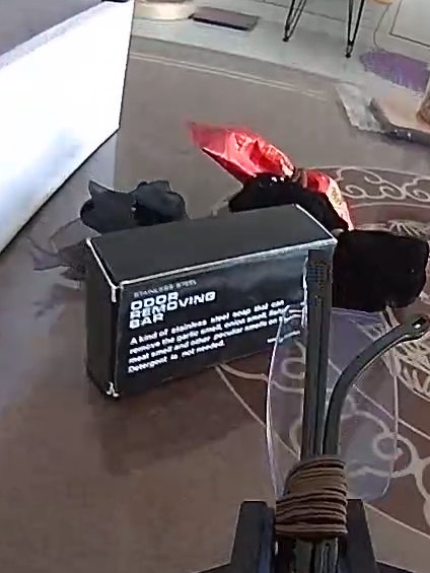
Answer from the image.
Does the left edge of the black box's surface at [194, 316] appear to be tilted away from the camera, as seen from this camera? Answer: Nope
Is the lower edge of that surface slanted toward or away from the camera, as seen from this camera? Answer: Away
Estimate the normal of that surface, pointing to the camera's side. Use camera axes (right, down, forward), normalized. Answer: [0.50, 0.57, -0.65]
